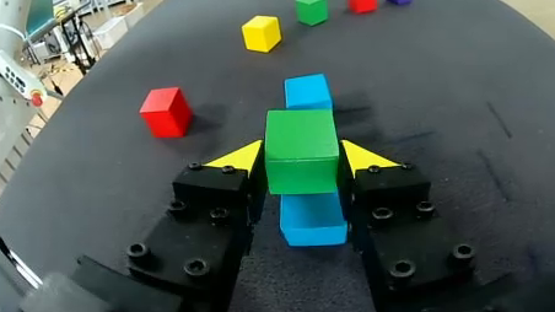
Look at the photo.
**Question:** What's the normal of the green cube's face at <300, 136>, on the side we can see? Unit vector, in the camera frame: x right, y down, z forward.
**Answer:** x=-0.09, y=-0.64, z=-0.76

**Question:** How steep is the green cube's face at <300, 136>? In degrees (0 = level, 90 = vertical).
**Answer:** 7 degrees

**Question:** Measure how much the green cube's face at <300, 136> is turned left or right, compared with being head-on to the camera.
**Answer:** left by 3 degrees

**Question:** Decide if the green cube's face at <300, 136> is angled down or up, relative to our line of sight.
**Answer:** up

